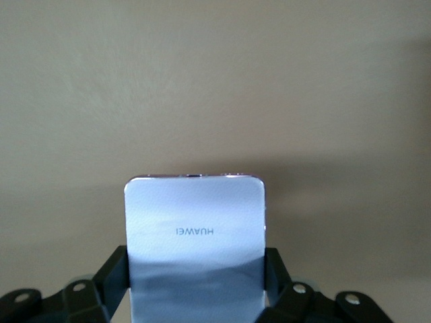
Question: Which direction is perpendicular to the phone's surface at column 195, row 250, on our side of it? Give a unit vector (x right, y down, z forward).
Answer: x=0.00, y=0.03, z=-1.00

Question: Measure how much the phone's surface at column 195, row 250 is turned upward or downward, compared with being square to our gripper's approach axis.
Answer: 5 deg upward

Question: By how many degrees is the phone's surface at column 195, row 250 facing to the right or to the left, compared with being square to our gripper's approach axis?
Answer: 0 deg

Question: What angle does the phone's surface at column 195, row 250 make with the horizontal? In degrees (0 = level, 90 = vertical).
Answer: 6 deg

